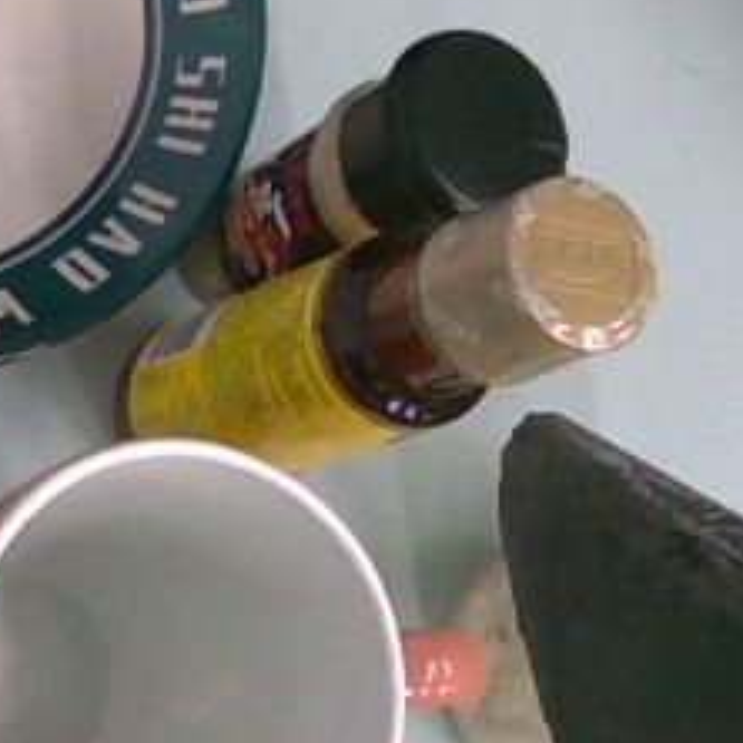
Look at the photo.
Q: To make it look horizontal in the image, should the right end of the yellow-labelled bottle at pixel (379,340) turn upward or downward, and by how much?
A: turn it 17° down
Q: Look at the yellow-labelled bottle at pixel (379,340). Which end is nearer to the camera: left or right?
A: right
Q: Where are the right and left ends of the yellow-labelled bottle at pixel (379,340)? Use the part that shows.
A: (653,257) and (120,417)
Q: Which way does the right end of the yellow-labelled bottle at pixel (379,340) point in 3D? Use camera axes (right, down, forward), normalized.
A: x=0.59, y=-0.16, z=-0.79
